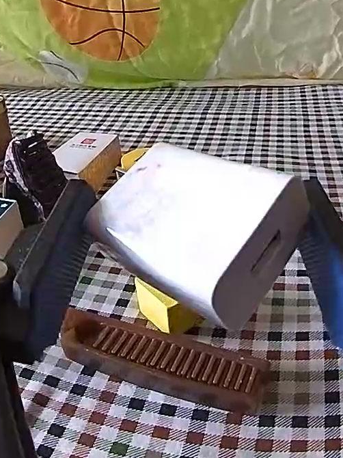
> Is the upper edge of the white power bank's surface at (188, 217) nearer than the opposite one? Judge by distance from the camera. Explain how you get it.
Normal (right, down, forward): x=-0.39, y=-0.59, z=-0.70
Result: No
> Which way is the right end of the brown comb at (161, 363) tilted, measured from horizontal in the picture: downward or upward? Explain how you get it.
Ends: right (264, 388); left (60, 327)
Result: Down
